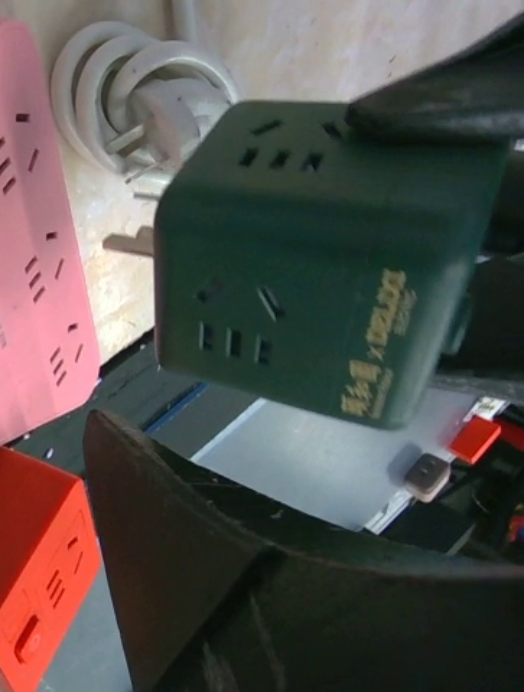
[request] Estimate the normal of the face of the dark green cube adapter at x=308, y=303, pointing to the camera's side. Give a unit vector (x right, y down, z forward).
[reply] x=-0.29, y=0.59, z=-0.75
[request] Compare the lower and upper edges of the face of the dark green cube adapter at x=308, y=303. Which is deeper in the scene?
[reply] the lower edge
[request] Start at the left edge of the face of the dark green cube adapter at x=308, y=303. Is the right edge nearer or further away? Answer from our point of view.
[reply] nearer
